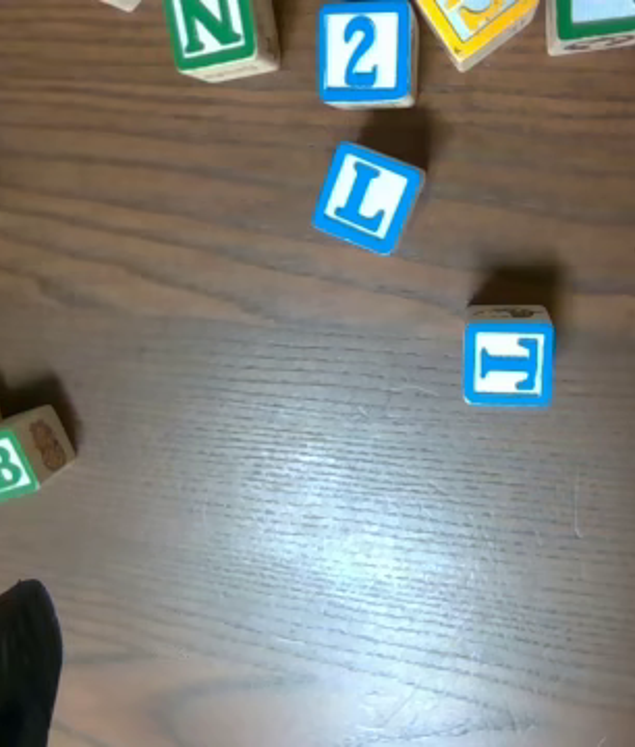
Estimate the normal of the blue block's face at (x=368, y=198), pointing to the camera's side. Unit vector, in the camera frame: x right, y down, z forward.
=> [-0.23, 0.30, -0.93]
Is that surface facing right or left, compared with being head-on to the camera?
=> left
